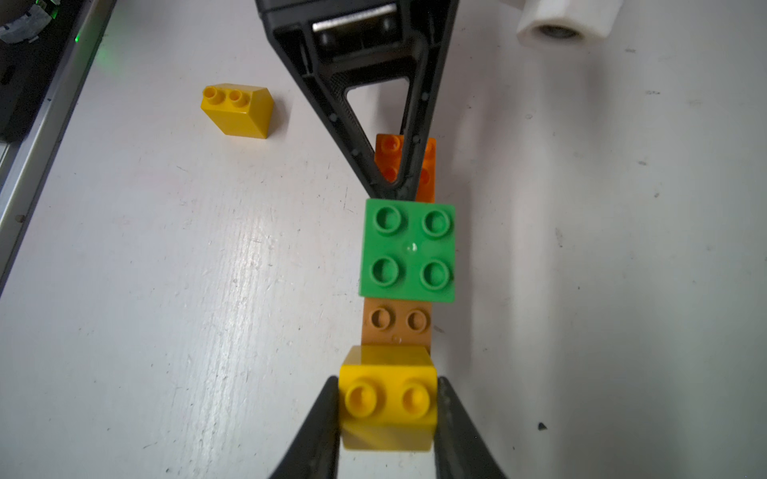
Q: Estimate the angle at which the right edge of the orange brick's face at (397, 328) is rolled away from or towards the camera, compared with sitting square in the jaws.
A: 1° towards the camera
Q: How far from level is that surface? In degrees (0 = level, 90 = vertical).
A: 14°
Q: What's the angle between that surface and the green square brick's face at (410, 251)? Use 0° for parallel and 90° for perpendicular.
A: 11°
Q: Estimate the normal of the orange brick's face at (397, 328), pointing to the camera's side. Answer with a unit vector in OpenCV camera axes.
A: x=-0.03, y=0.03, z=-1.00
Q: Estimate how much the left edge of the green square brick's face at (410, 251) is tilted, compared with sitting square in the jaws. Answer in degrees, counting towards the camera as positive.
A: -1
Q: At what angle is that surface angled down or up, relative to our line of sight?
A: 7° up
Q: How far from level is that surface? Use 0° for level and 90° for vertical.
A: 4°
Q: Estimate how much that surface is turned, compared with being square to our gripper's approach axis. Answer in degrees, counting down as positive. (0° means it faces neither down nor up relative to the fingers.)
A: -36
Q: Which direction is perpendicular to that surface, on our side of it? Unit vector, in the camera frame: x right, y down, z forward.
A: x=-0.02, y=-0.16, z=-0.99
